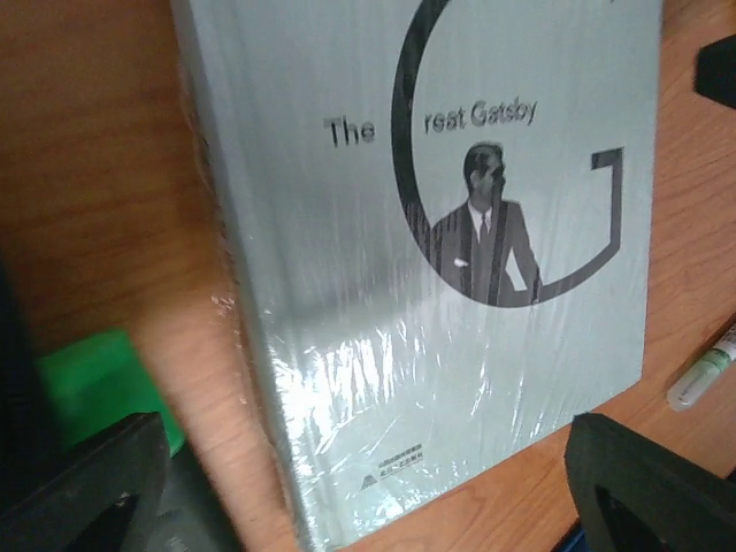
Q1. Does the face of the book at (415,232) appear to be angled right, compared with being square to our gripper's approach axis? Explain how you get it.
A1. Normal (right, down, forward): [0.47, 0.19, -0.86]
Fingers: [0.00, -0.41, 0.91]
Result: Yes

